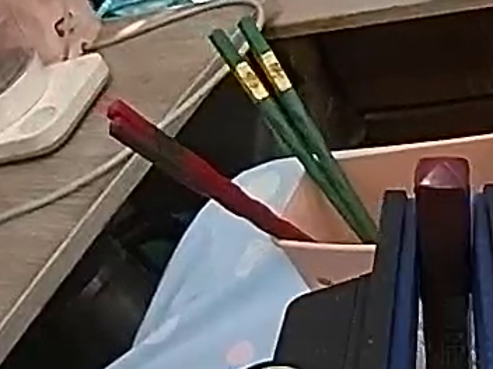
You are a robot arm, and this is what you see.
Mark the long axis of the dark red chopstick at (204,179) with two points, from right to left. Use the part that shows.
(307,246) and (103,110)
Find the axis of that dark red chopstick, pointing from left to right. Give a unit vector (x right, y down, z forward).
x=0.70, y=0.46, z=0.55
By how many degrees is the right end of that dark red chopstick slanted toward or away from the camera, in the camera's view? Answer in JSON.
{"direction": "away", "degrees": 31}
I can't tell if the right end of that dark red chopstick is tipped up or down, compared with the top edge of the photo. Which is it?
down
